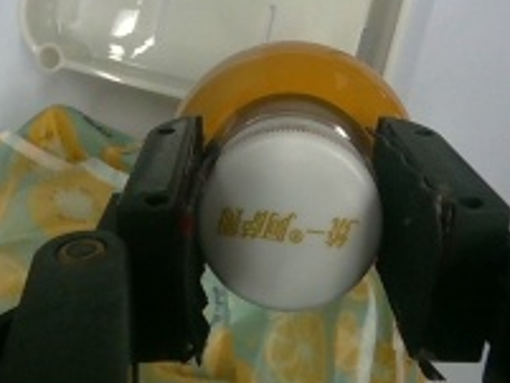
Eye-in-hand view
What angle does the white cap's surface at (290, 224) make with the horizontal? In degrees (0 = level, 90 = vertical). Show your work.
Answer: Normal (right, down, forward): (-0.02, 0.27, -0.96)
Up: (-0.10, 0.25, -0.96)
Result: 5 degrees
